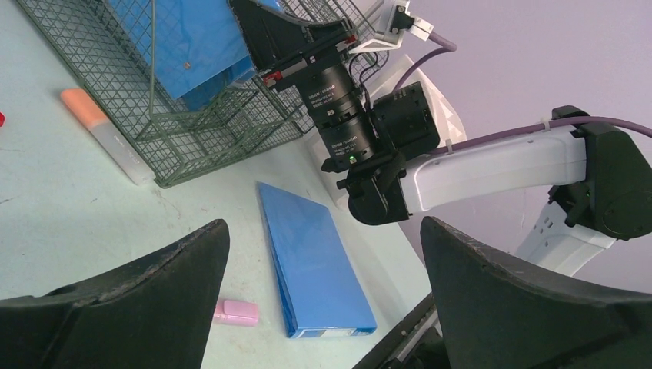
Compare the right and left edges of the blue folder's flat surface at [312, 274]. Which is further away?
right

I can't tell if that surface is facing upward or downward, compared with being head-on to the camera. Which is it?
up

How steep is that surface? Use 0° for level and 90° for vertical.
4°

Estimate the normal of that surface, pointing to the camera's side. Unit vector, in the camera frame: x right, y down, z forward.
(0.68, -0.61, -0.40)

